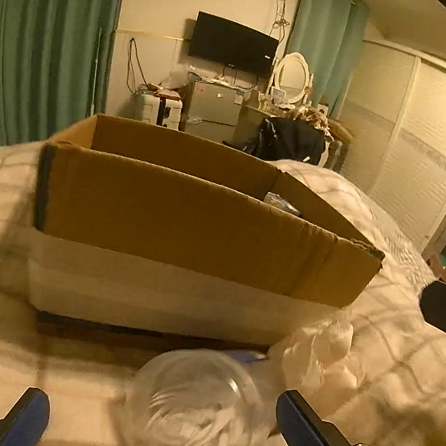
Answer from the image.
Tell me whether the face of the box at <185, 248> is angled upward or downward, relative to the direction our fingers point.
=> Down
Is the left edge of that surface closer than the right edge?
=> Yes
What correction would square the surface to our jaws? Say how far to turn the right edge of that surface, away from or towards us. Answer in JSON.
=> {"turn": "towards", "degrees": 6}
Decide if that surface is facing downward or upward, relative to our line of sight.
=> Down
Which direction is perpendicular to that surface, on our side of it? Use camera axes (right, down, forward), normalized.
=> [0.28, 0.40, -0.87]
